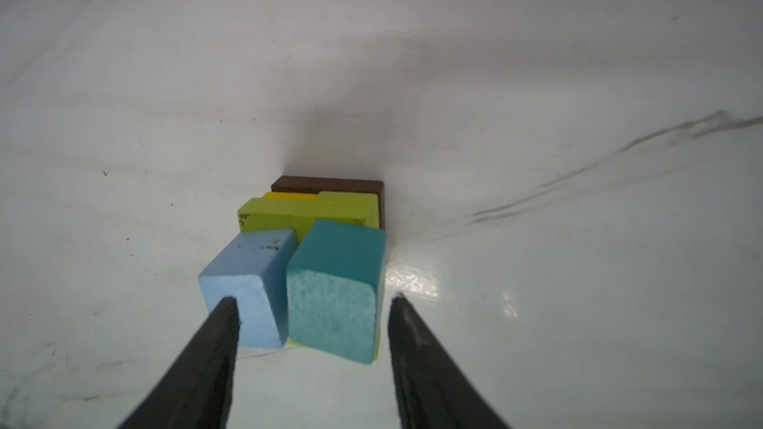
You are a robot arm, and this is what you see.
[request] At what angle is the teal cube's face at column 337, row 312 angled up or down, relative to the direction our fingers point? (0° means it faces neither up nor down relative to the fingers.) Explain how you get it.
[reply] Normal (right, down, forward): (-0.14, 0.41, -0.90)
Fingers: (-0.19, -0.63, 0.75)
Result: 14° up.
